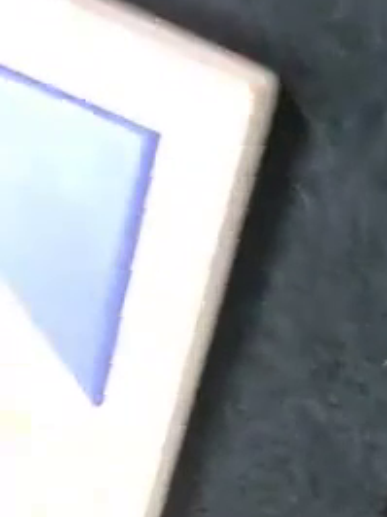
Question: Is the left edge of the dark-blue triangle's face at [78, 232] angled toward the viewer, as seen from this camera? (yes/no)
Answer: no

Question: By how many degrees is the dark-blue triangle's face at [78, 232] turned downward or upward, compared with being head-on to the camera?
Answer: 27 deg downward

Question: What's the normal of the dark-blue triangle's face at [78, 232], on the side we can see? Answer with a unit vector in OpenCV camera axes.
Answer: (-0.40, 0.42, -0.81)

